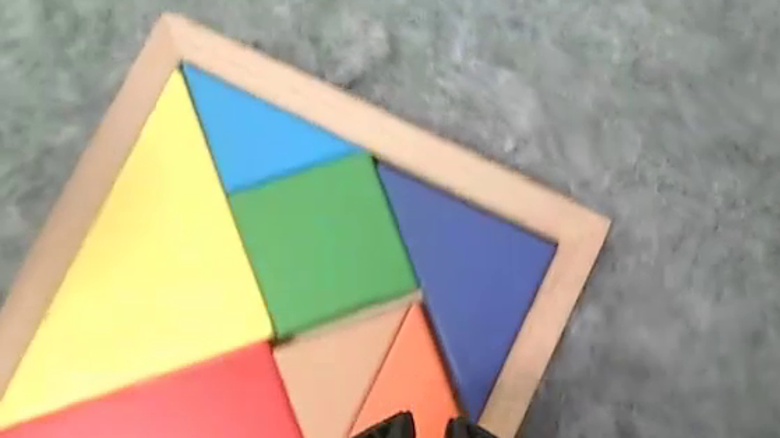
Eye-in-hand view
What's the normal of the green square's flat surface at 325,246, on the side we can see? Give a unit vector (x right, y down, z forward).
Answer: (-0.07, -0.25, -0.97)
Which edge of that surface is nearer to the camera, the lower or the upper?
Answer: Lower.
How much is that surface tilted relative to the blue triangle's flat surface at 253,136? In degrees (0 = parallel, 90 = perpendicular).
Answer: 2 degrees.
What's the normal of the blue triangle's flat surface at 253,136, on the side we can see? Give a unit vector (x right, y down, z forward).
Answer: (-0.04, -0.25, -0.97)
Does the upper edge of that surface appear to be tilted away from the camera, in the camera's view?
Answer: Yes.
